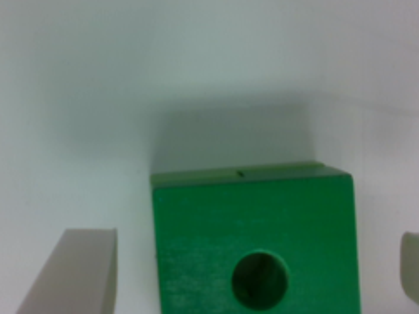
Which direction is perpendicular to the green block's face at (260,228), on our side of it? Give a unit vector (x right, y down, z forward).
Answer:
[0.14, 0.12, -0.98]
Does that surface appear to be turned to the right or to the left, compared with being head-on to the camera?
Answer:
To the right.
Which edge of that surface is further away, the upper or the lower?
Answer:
The lower edge.
